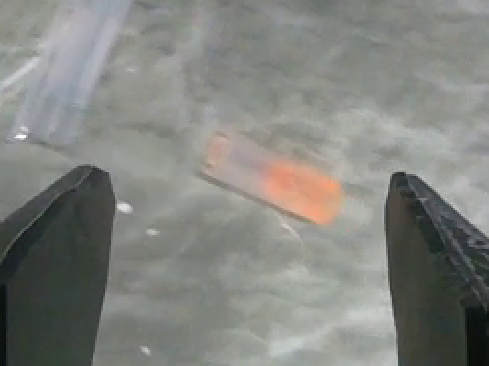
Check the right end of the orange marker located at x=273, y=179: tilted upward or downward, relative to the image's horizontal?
downward
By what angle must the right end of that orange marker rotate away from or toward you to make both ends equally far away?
turn it toward me by 30°
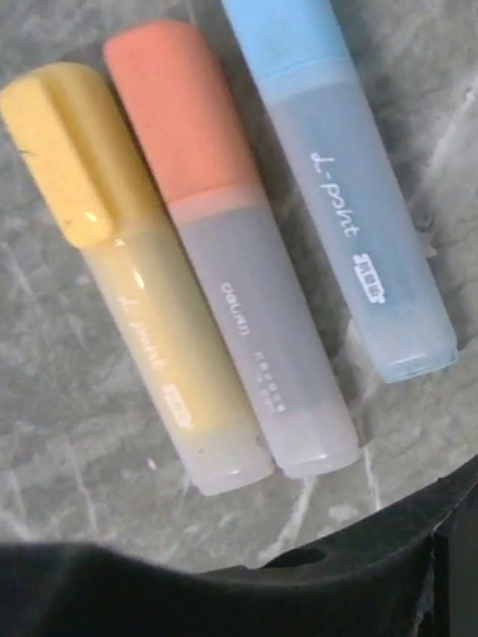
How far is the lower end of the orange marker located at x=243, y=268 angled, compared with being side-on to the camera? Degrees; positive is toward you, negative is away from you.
5
